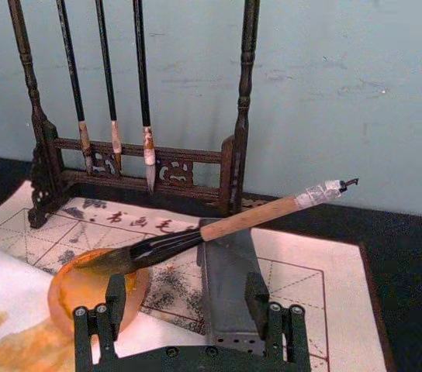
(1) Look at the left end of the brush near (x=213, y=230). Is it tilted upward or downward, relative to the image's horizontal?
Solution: down
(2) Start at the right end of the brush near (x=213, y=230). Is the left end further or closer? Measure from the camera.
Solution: further
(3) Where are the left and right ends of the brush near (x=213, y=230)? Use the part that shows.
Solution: (x=78, y=275) and (x=358, y=180)
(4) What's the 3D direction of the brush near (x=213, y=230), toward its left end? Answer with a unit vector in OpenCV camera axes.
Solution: [-0.89, 0.36, 0.27]
